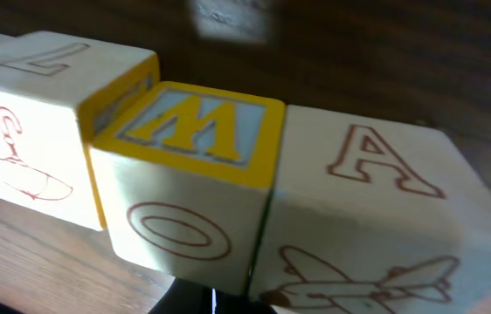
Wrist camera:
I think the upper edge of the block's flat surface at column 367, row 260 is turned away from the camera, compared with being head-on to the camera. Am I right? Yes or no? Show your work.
Normal (right, down, forward): [-0.18, 0.52, -0.83]
Result: No.
